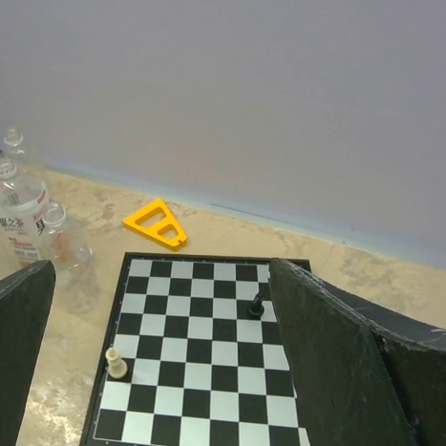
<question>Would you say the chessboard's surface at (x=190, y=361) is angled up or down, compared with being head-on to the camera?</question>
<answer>up</answer>
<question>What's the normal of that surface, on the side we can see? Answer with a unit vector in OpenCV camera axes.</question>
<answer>[0.04, -0.70, -0.71]</answer>
